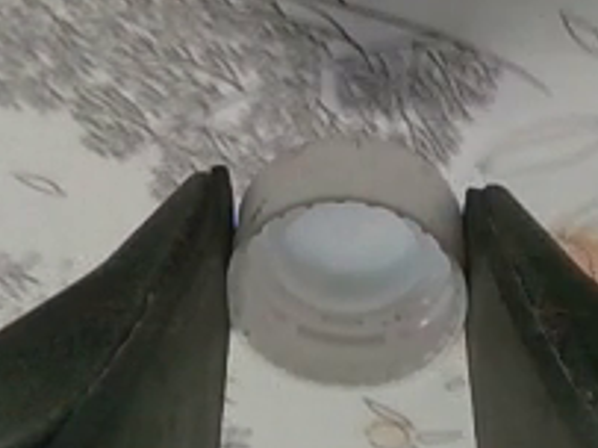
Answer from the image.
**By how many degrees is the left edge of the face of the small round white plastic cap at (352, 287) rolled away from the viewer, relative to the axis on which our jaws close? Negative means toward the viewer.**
-1

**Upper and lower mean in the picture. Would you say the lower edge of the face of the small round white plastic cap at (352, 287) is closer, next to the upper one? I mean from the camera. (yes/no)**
No.

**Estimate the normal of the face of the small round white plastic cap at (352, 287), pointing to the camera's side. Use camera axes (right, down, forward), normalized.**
(-0.03, 0.44, -0.90)

